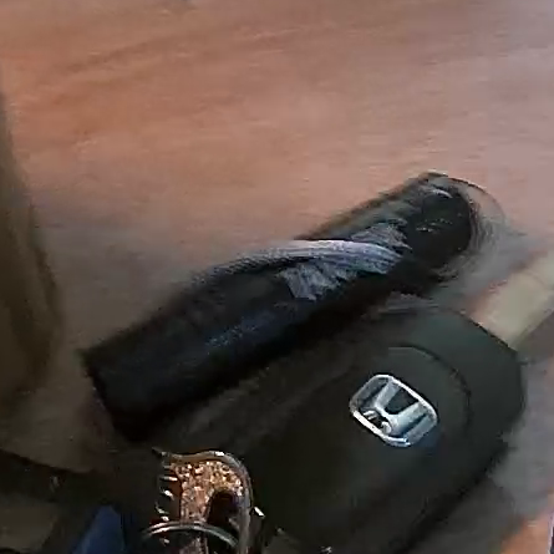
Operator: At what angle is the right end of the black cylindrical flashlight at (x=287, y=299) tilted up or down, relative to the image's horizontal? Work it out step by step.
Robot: Ends: right (x=478, y=199); left (x=97, y=400)
Result: up by 28 degrees
